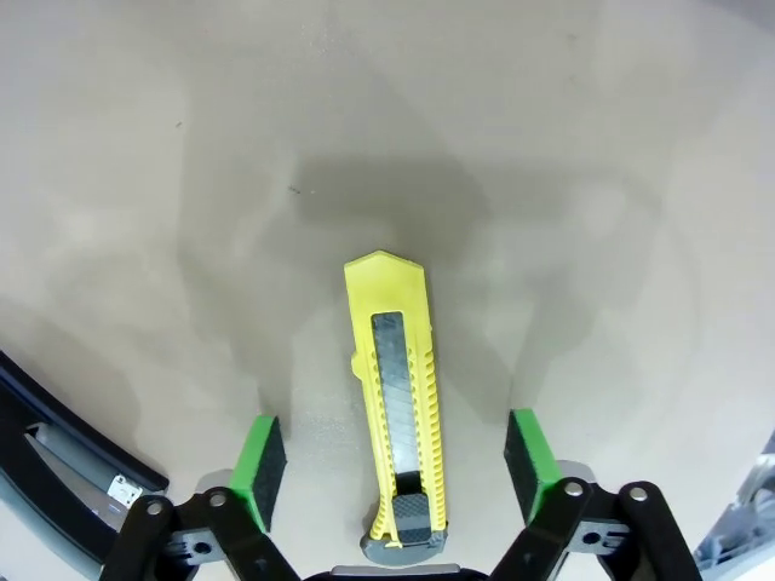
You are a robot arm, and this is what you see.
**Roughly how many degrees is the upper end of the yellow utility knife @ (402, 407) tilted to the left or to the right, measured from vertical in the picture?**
Left by 7 deg

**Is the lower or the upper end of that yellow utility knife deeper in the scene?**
Lower

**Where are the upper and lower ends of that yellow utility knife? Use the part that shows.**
(383, 251) and (421, 563)

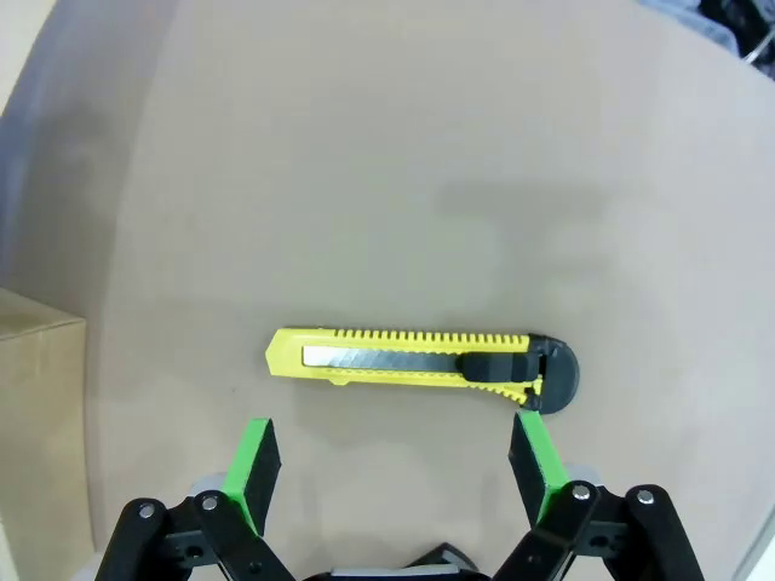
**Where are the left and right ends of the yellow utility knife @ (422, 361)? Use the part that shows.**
(266, 347) and (579, 370)

